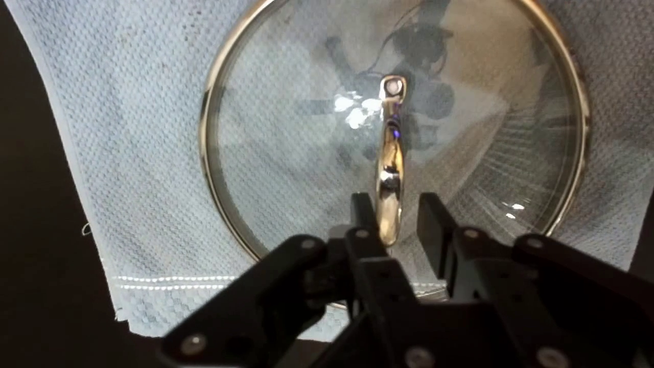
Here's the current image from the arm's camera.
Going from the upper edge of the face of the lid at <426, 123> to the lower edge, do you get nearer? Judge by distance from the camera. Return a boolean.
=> false
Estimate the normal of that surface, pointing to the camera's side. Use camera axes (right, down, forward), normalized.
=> (-0.11, 0.36, -0.93)
